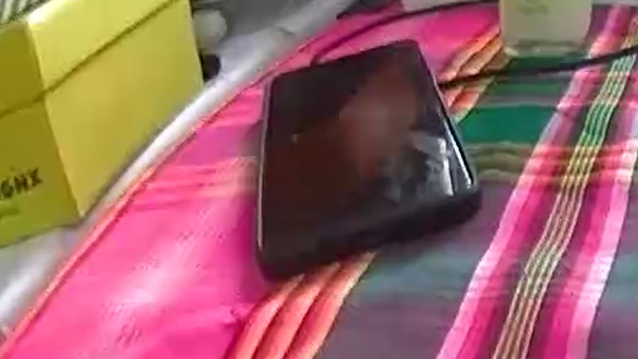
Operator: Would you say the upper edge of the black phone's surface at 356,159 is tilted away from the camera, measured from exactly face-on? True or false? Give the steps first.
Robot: Normal (right, down, forward): [-0.25, -0.85, -0.47]
Result: true
